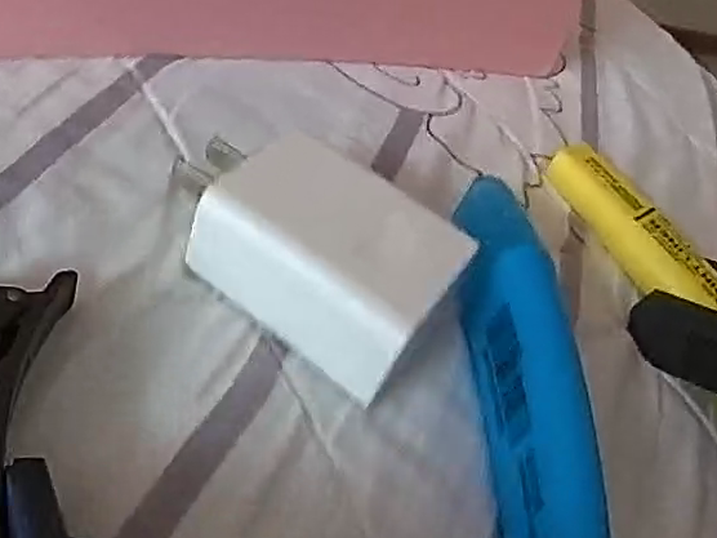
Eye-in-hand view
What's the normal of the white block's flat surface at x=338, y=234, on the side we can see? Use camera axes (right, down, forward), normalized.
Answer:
[0.32, -0.67, -0.67]
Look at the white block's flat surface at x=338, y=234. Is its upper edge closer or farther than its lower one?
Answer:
Farther.
